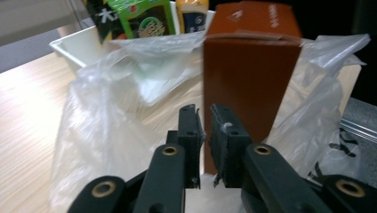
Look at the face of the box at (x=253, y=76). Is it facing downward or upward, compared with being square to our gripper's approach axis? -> Down.
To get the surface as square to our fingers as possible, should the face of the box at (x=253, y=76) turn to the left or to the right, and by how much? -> Turn it right by 21°.
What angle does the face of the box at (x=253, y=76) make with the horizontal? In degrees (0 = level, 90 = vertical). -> 86°.
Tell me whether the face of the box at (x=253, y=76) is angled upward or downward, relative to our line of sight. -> Down.
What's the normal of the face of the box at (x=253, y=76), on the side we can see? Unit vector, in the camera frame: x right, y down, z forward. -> (-0.33, 0.63, -0.70)
